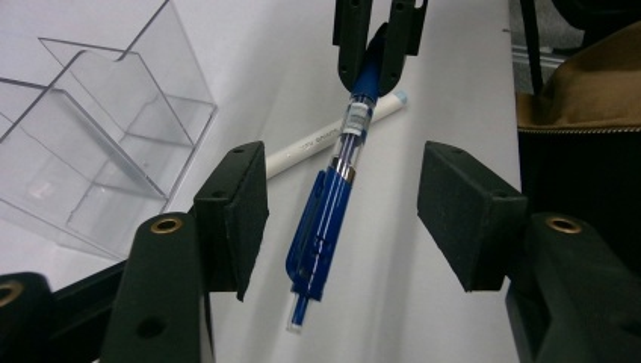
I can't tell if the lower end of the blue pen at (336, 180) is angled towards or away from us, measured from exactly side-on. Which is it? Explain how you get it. Ends: lower (290, 329); upper (384, 28)
Axis, upper to lower (right, down, forward): x=-0.28, y=0.82, z=-0.50
Result: Towards us
